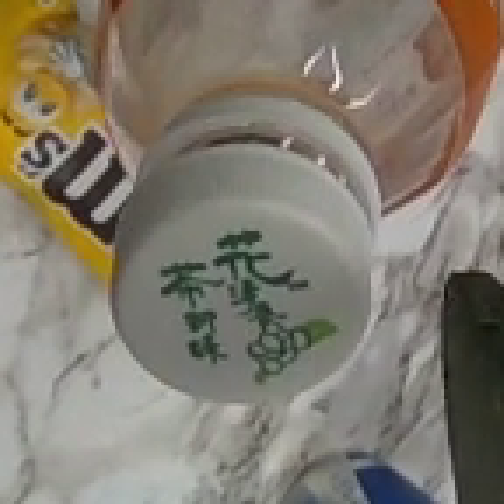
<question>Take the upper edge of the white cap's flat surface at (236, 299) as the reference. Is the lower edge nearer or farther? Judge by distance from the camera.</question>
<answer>farther</answer>
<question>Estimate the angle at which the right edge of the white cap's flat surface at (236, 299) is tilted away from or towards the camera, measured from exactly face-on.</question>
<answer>towards the camera by 6 degrees</answer>
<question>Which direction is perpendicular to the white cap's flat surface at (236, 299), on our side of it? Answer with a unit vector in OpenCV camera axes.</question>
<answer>x=-0.07, y=0.59, z=-0.81</answer>
